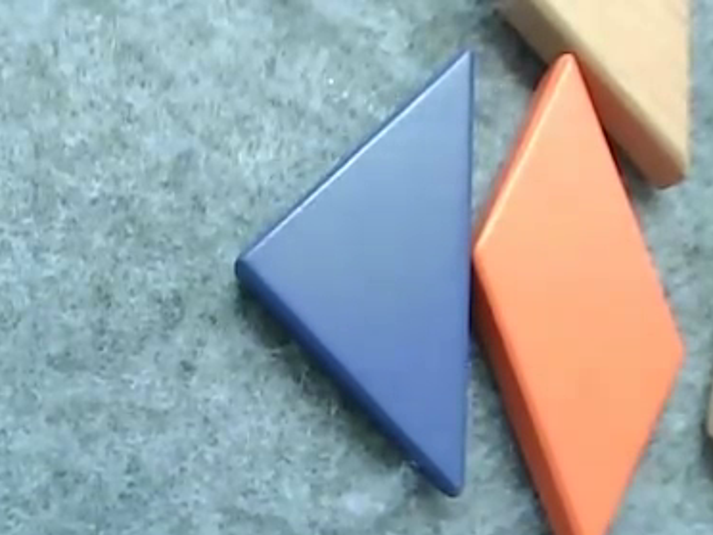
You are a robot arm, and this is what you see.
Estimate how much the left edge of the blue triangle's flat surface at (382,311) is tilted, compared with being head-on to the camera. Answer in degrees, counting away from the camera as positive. -14
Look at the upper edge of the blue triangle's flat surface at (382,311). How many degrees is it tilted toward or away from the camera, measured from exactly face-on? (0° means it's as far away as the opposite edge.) 11 deg away
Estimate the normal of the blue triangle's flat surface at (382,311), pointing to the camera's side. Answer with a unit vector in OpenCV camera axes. (0.21, -0.23, -0.95)
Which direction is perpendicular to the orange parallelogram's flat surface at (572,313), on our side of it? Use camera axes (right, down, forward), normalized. (0.23, -0.23, -0.95)
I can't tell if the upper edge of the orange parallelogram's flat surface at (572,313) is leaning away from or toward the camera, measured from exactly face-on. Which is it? away
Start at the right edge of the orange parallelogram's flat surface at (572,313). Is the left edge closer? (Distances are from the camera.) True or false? true
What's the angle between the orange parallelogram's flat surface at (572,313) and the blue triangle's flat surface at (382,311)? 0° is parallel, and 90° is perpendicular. 1 deg
